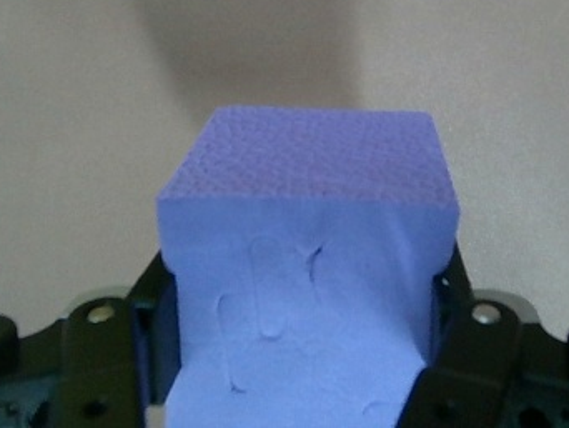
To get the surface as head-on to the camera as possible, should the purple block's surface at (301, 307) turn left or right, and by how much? turn it right by 5 degrees
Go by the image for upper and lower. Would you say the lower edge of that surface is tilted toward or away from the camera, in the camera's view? away
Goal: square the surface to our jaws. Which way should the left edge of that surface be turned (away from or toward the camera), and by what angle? 0 degrees
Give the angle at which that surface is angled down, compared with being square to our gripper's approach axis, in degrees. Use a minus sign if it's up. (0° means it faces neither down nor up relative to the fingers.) 4
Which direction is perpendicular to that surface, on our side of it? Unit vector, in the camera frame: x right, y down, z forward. [-0.10, 0.42, -0.90]
